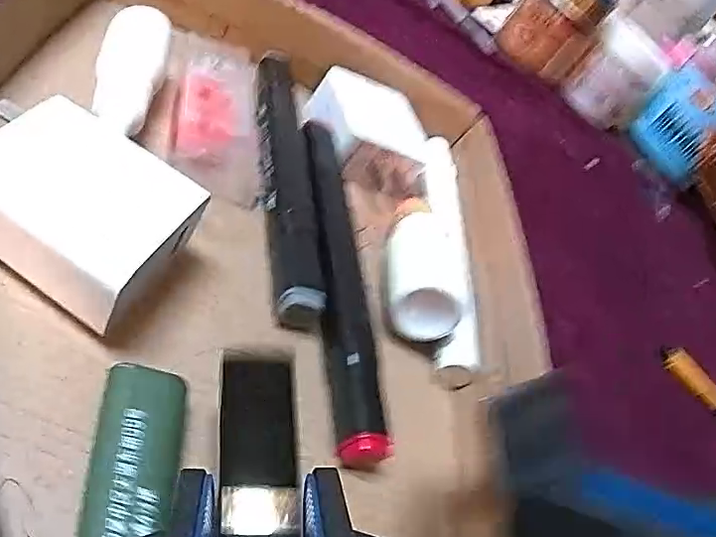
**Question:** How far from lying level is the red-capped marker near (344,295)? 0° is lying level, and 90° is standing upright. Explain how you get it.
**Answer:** Ends: upper (318,120); lower (364,472)
Axis, lower to upper (right, down, forward): [-0.12, -0.78, 0.62]
Up: [0.55, -0.58, -0.60]
Result: 1 degree

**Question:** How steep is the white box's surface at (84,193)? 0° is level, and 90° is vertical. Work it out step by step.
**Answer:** Normal (right, down, forward): [0.54, -0.57, -0.62]
Up: [0.55, -0.58, -0.60]
Result: 2 degrees

